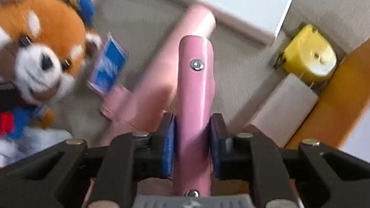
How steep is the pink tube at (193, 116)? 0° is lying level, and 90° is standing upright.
4 deg.

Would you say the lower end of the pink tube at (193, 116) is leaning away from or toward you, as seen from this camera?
Toward.

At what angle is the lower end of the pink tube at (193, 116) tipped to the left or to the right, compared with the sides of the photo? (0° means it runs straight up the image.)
Left by 2 deg.

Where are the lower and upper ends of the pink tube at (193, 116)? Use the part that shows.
(190, 196) and (196, 35)

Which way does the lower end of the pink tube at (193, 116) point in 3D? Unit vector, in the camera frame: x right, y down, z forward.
(-0.05, 0.96, -0.27)

